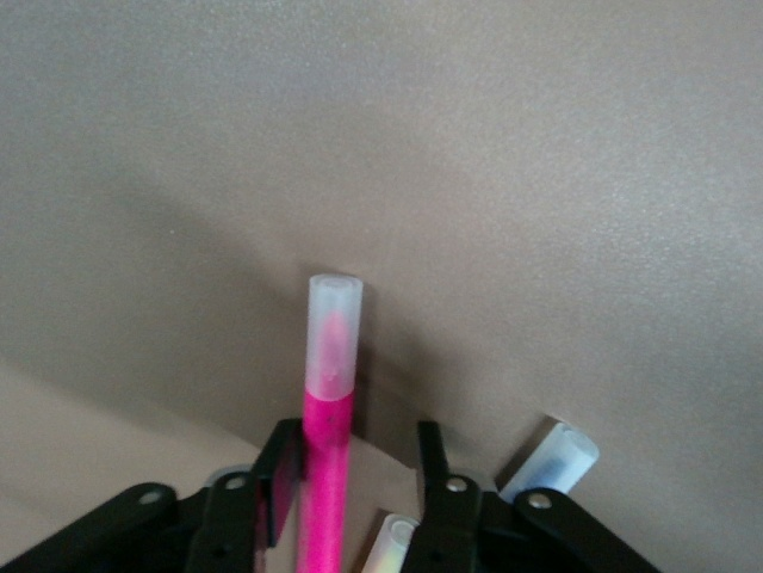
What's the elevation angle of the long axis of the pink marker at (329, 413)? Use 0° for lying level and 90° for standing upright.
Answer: 3 degrees
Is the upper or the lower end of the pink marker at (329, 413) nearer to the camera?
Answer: Upper
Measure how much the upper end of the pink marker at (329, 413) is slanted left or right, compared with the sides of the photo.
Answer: 3 degrees right
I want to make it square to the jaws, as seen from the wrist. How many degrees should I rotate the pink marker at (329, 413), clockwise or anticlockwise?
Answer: Turn it 6 degrees anticlockwise
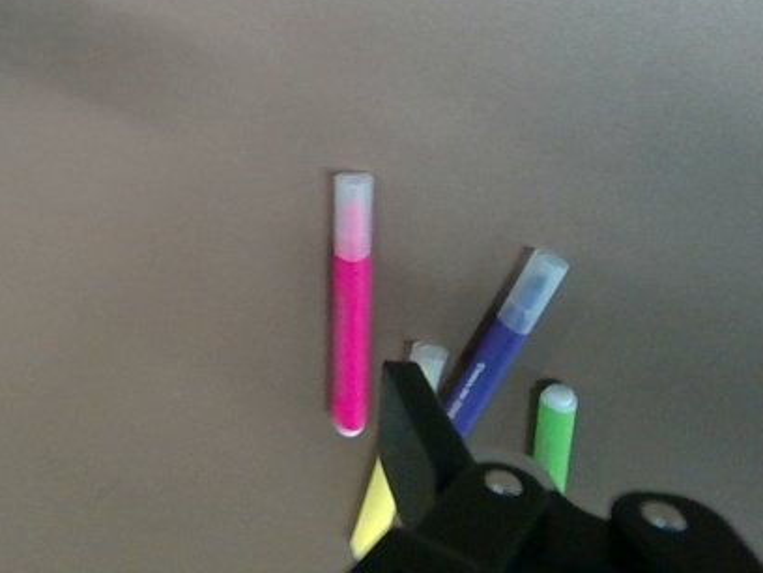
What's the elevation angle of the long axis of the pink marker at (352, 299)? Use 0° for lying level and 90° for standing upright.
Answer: 1 degree
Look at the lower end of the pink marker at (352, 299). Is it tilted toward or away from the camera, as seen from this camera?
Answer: Away
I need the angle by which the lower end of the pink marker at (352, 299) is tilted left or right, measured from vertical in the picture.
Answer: 1 degree left
